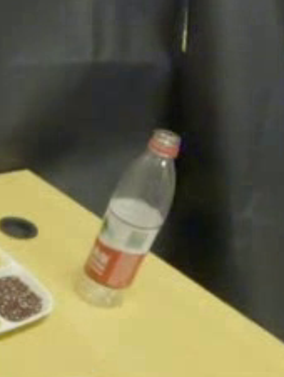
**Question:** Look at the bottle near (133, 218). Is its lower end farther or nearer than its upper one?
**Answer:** Farther

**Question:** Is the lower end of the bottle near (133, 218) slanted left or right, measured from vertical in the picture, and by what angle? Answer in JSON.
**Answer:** {"direction": "left", "degrees": 23}

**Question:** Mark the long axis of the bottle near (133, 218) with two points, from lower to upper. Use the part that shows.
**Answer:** (92, 304) and (167, 130)

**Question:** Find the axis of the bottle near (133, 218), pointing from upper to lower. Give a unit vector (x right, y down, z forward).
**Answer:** [-0.32, 0.88, 0.36]

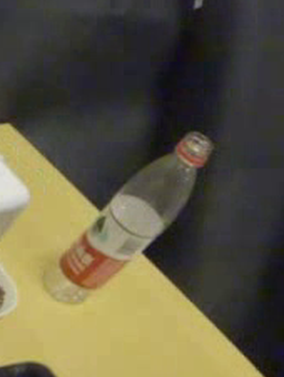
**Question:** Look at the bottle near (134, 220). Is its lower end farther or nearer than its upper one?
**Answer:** Farther

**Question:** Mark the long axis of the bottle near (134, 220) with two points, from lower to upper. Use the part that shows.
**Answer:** (51, 295) and (206, 137)

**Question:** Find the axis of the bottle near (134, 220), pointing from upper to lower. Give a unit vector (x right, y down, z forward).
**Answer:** [-0.57, 0.70, 0.44]

